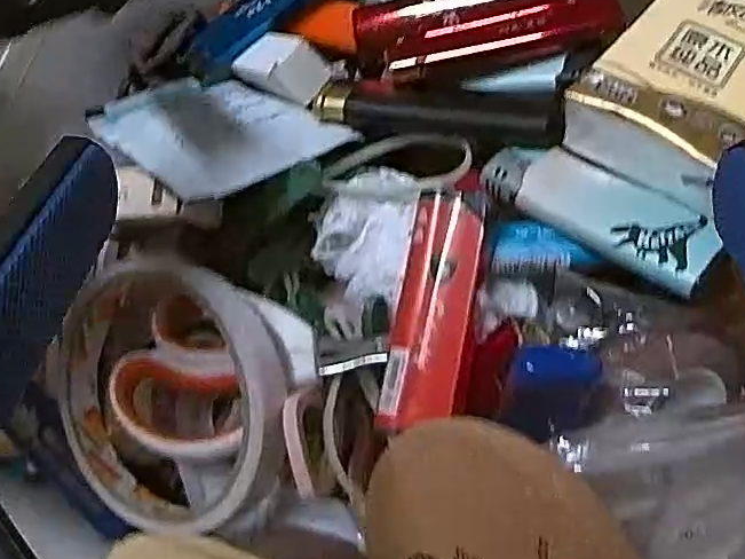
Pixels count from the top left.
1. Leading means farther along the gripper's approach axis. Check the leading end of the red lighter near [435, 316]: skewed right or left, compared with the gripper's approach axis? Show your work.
Ends: upper [453, 194]; lower [415, 437]
Axis, lower to upper (right, down, forward): x=0.18, y=-0.97, z=0.18
Fingers: x=0.06, y=-0.67, z=0.74
Result: Right.
